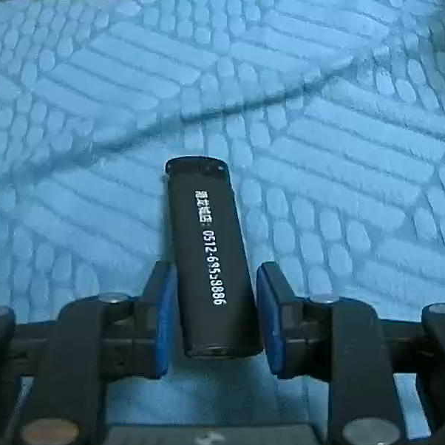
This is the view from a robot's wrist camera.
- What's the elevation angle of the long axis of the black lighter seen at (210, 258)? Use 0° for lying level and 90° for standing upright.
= 9°
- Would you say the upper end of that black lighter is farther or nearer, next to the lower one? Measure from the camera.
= Farther
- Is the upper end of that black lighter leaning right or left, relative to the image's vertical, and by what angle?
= Left by 12°
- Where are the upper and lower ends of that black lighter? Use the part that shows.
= (189, 155) and (232, 360)
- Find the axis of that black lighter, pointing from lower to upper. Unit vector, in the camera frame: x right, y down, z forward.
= x=-0.18, y=-0.80, z=0.58
